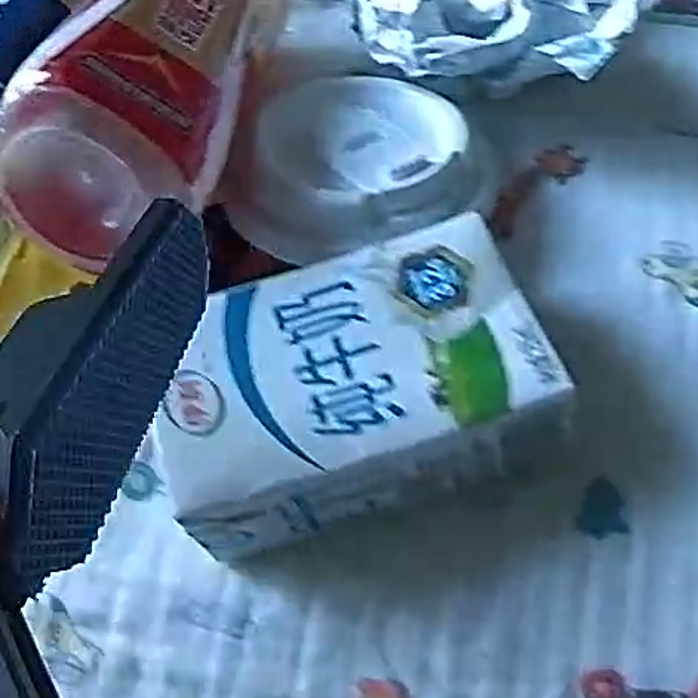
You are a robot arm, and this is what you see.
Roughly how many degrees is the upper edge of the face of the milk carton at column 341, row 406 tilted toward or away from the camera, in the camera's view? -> Away from the camera by 25 degrees
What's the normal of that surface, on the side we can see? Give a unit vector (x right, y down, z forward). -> [-0.14, -0.48, -0.87]
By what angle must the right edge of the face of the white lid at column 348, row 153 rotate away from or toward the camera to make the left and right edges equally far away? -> Turn it away from the camera by 2 degrees
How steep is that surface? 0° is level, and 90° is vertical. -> 11 degrees
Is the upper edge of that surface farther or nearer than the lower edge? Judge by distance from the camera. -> Farther
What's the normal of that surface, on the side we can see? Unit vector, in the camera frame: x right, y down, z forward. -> [-0.04, -0.62, -0.78]
